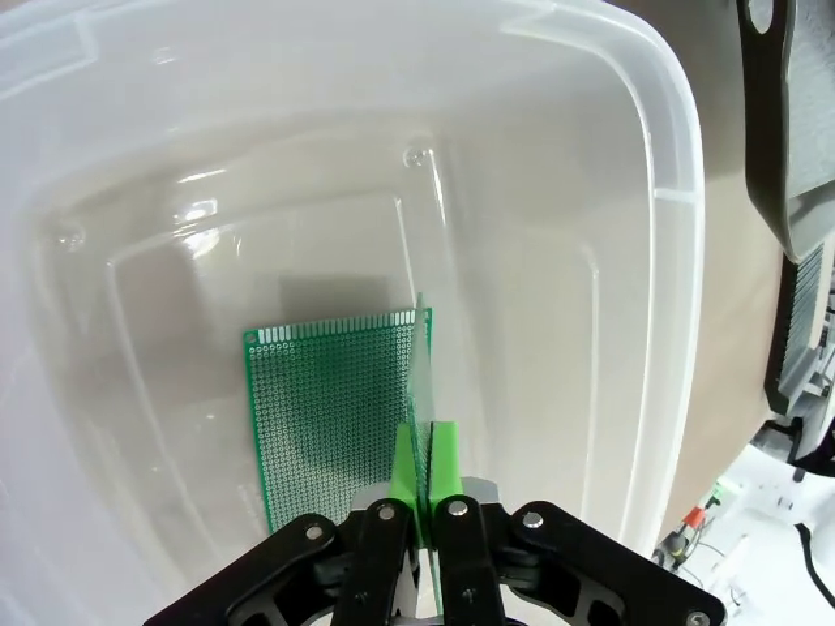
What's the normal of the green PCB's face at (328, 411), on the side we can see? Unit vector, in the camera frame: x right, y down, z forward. (0.50, 0.24, -0.83)
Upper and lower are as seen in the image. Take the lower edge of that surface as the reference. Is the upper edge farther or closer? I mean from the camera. closer
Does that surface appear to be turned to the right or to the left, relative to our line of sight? to the right
